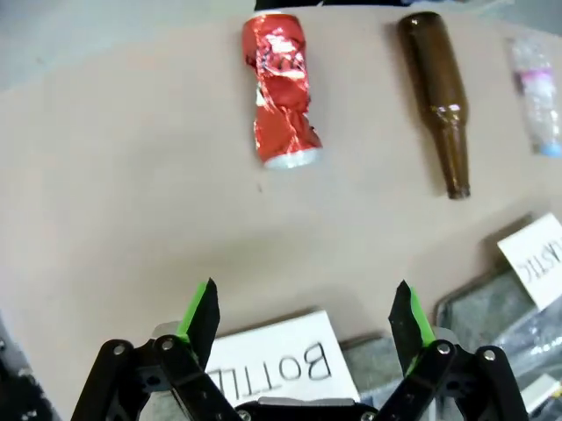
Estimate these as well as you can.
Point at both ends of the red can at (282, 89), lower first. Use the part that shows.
(291, 167) and (272, 12)
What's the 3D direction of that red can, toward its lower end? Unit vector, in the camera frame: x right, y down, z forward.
(0.12, 0.98, 0.13)
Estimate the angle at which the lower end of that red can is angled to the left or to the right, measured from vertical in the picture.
7 deg right.
